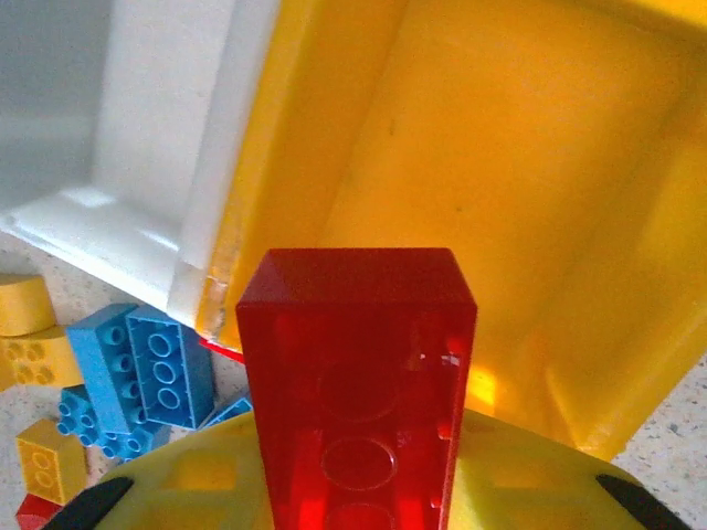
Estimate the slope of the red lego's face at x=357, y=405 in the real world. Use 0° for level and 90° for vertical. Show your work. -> Normal (right, down, forward): x=-0.03, y=0.38, z=-0.93
Up: x=-0.27, y=0.32, z=-0.91
Result: 14 degrees
